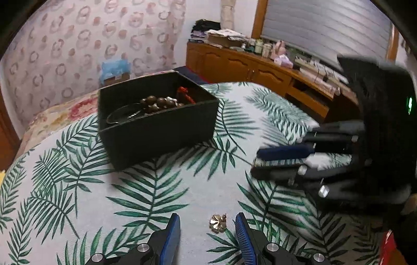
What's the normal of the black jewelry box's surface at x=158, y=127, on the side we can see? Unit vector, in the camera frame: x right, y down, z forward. x=0.52, y=0.58, z=-0.63
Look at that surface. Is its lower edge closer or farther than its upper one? farther
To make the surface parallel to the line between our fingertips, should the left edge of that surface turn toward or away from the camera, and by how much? turn it away from the camera by 31°
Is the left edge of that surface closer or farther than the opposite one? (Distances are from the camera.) closer
